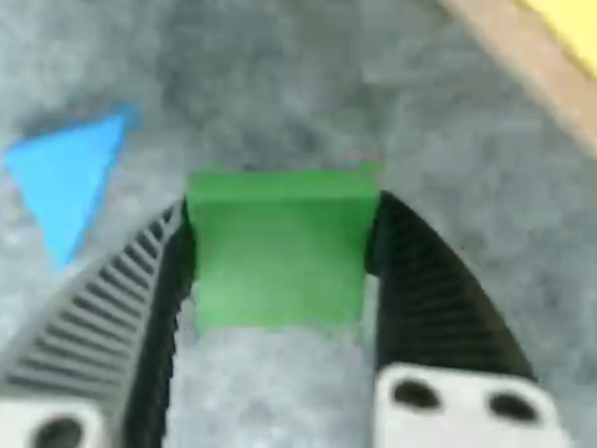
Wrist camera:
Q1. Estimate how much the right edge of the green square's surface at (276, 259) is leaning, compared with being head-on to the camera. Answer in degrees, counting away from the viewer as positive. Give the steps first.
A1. Normal (right, down, forward): (0.06, 0.63, -0.77)
Result: 2

